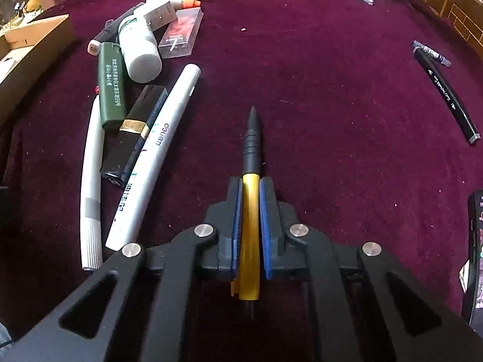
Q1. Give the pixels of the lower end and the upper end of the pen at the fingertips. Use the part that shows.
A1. x=248, y=301 and x=253, y=107

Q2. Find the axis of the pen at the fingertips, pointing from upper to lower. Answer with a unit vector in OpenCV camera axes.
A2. x=-0.04, y=0.88, z=-0.48

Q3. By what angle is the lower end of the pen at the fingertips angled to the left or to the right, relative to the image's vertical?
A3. Left by 1 degree

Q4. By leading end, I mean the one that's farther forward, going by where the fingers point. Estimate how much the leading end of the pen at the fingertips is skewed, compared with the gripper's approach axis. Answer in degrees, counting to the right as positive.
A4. 1

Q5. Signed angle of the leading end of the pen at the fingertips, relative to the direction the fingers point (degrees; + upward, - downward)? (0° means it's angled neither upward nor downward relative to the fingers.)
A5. 32

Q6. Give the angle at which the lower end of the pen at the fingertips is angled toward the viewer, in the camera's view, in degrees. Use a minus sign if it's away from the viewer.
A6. 27

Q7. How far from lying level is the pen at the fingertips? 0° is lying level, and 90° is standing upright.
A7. 3 degrees

